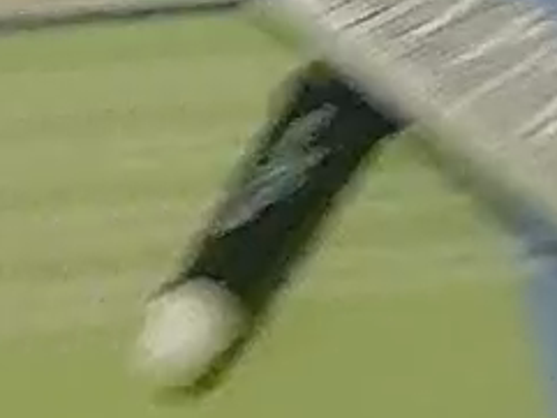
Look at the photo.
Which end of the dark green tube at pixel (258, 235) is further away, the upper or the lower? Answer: upper
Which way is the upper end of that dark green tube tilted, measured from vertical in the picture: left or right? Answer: right
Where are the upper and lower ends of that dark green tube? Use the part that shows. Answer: (352, 80) and (163, 391)
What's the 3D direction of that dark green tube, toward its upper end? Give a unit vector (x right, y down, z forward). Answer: (0.43, -0.71, 0.56)
